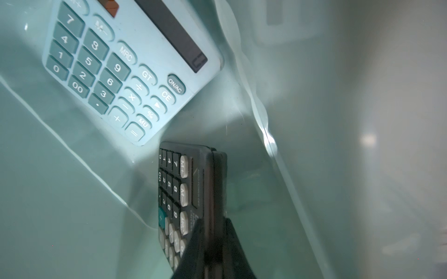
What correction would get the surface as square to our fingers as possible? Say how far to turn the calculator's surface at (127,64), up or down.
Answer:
turn it up by 9 degrees
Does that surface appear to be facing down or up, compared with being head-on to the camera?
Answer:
down
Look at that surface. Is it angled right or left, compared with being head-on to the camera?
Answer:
left
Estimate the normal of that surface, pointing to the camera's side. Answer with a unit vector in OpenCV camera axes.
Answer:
[-0.16, 0.57, -0.80]
